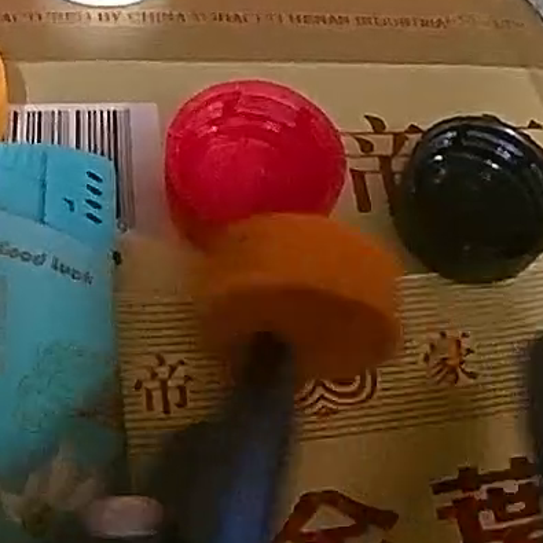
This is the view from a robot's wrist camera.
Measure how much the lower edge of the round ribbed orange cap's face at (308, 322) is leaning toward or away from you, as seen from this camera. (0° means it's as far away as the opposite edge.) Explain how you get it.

Normal (right, down, forward): [-0.04, 0.77, -0.64]
Result: 54° away

